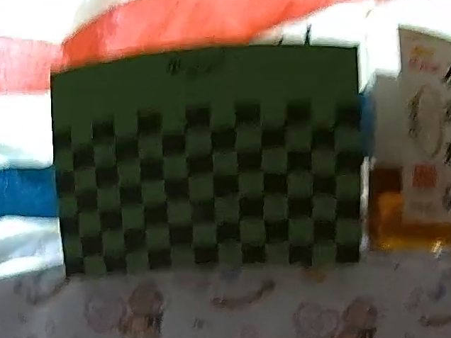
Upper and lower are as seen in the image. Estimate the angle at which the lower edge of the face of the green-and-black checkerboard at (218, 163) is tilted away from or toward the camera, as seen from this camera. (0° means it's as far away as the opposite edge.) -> toward the camera by 2°
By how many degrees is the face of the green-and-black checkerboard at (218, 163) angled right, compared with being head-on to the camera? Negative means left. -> -5
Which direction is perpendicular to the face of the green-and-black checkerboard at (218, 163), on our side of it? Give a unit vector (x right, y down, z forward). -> [-0.07, -0.01, -1.00]
